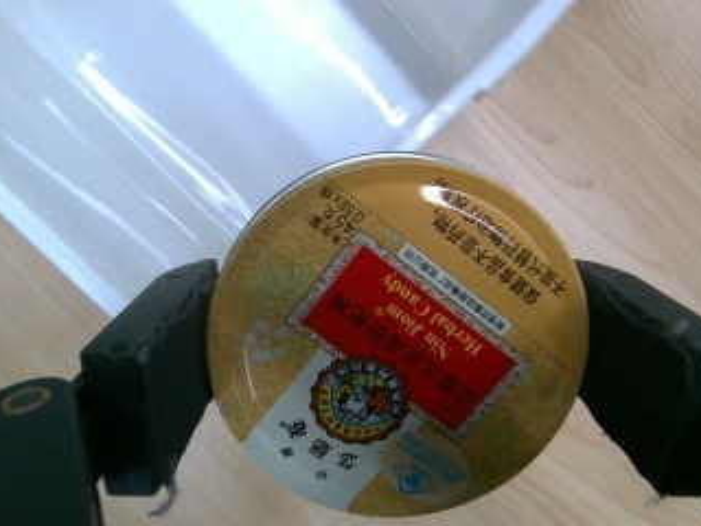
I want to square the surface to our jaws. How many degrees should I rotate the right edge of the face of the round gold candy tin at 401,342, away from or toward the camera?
Turn it toward the camera by 1°
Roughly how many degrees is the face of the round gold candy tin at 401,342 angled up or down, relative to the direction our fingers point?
Up by 6°
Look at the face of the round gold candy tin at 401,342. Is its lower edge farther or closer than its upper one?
Farther
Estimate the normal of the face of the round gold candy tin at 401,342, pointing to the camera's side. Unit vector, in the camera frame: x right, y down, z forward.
[0.02, 0.19, -0.98]
